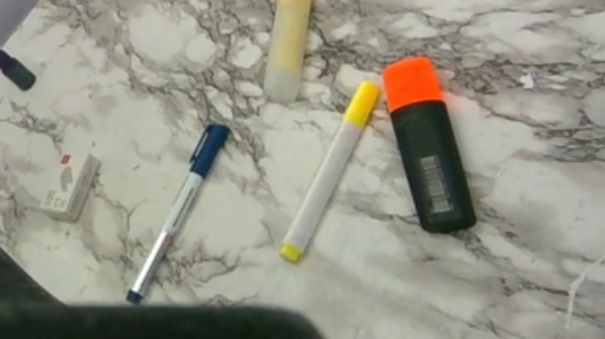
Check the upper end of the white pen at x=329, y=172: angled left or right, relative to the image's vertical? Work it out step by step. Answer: Ends: upper x=372, y=82; lower x=287, y=260
Result: Right
